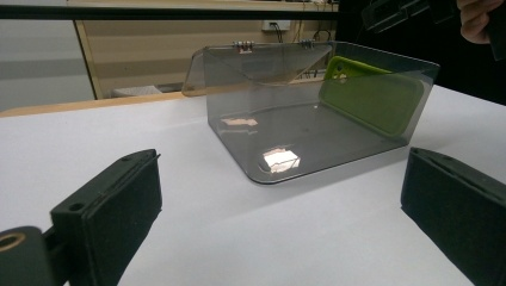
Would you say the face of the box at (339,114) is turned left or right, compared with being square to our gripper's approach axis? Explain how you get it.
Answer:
Normal (right, down, forward): [0.43, 0.48, -0.77]
Fingers: [0.00, -0.30, 0.95]
Result: right
